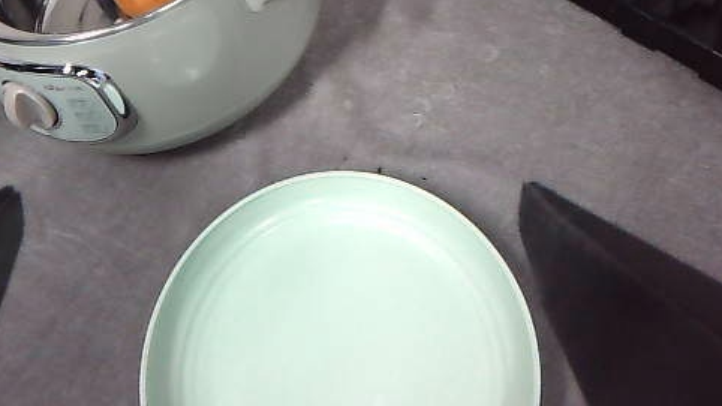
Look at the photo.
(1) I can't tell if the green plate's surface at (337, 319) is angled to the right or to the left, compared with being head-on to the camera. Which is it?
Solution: left
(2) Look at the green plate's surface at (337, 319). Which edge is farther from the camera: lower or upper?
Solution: upper
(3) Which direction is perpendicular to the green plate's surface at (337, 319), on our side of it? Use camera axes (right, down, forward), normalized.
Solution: x=-0.13, y=-0.43, z=-0.90
